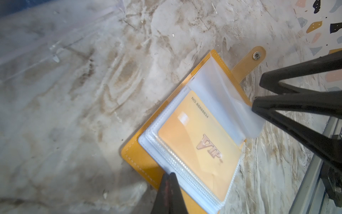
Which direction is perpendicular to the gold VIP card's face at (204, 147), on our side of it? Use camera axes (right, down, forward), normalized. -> x=0.46, y=-0.23, z=-0.86
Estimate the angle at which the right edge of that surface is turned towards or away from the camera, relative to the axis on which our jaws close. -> 26 degrees away
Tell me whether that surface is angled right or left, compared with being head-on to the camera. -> Right
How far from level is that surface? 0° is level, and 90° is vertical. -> 1 degree
